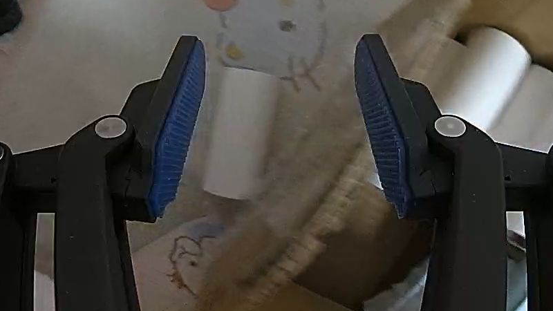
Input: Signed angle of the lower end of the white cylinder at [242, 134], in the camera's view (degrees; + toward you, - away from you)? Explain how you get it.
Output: Ends: lower [230, 198]; upper [254, 70]
Axis, upper to lower (right, down, forward): [-0.17, 0.98, 0.08]
Result: -3
